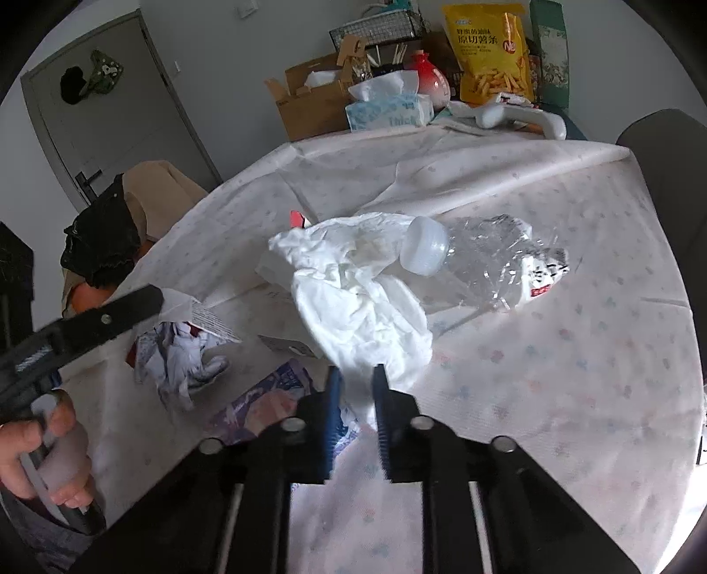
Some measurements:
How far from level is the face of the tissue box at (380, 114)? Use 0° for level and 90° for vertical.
72 degrees
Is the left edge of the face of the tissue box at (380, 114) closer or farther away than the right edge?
farther away
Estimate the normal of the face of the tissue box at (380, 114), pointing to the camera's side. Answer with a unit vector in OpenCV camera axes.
x=-0.51, y=0.50, z=-0.70
